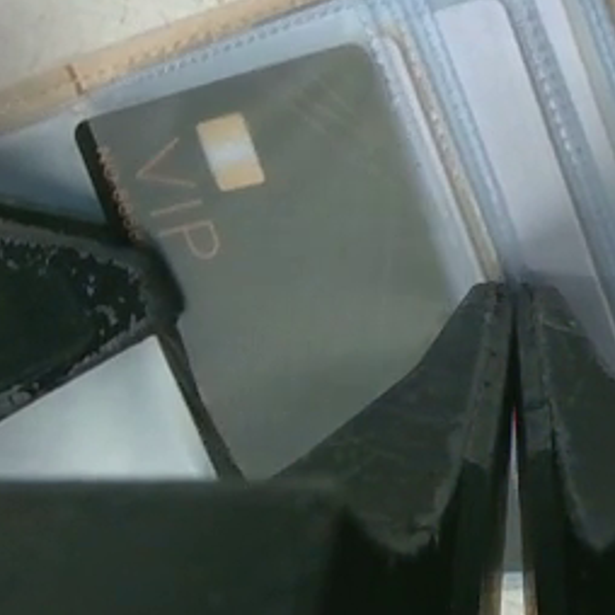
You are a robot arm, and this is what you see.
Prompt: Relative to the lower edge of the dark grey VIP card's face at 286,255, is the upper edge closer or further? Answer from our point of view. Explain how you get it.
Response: Normal (right, down, forward): x=-0.42, y=0.39, z=-0.82
Result: closer

